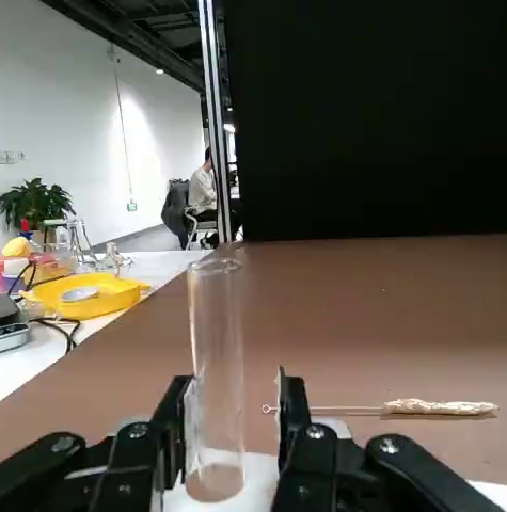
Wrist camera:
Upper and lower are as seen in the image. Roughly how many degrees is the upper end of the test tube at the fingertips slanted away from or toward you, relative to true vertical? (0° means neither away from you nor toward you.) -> away from me by 1 degree
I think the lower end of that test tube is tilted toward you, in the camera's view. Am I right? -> no
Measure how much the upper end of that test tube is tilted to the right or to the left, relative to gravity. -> to the right by 6 degrees
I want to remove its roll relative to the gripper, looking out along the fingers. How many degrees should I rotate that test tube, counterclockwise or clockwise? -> turn it counterclockwise by 2 degrees
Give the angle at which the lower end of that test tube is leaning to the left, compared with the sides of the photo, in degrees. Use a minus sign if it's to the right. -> 0
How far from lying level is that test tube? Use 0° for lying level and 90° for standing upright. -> 84 degrees
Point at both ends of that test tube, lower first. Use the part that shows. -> 217,501 and 217,258
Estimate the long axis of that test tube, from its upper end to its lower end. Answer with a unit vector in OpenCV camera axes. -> (-0.02, 0.99, 0.17)
